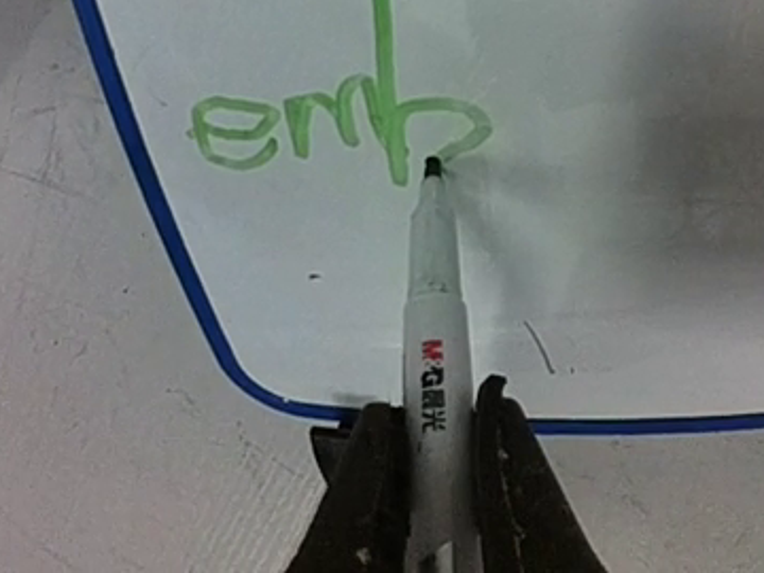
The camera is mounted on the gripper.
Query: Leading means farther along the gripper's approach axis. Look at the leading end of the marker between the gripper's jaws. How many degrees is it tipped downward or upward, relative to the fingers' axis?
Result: 0 deg
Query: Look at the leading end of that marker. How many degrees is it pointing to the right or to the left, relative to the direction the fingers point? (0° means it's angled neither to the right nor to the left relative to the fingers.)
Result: 2 deg to the left
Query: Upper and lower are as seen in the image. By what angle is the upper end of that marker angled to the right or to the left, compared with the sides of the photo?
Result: 3 deg to the left
